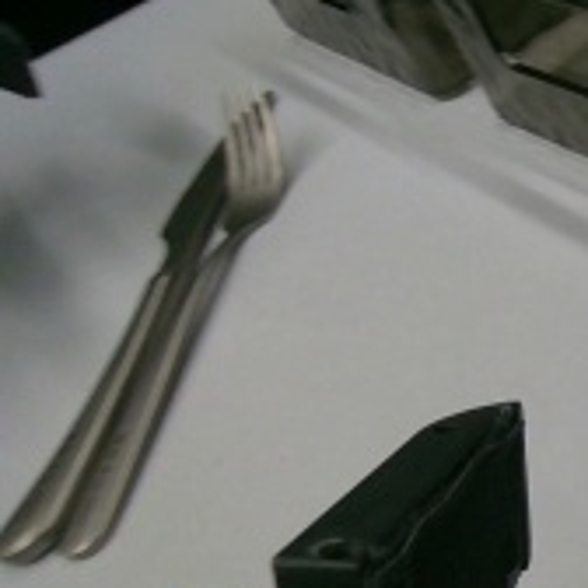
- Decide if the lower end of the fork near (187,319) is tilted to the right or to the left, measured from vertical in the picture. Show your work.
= Ends: lower (71,555); upper (291,106)
Result: left
